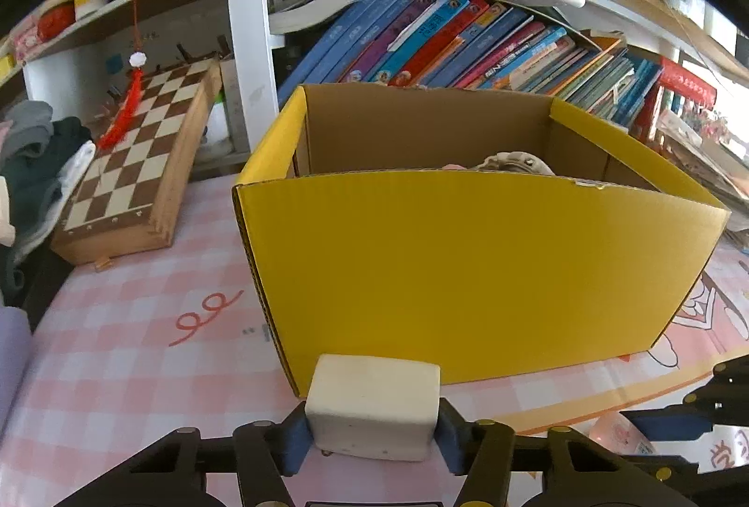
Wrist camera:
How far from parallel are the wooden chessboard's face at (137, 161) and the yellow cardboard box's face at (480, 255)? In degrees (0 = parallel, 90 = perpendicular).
65°

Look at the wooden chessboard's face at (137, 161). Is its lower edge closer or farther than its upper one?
closer

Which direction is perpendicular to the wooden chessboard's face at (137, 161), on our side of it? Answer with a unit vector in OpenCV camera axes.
[0.03, -0.47, -0.88]

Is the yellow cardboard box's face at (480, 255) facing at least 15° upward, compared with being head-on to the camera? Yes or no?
no

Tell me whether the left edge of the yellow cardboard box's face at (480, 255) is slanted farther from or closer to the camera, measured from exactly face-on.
closer

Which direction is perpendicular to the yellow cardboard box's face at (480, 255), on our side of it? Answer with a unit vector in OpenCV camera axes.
[0.09, 0.59, -0.80]

